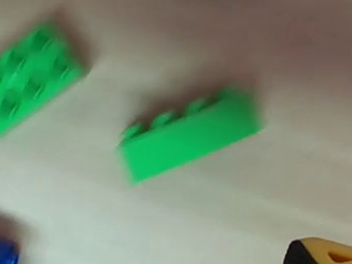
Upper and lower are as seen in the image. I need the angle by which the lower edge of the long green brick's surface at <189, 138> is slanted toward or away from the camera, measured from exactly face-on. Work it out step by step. Normal (right, down, forward): (0.03, 0.11, -0.99)
Result: away by 7°
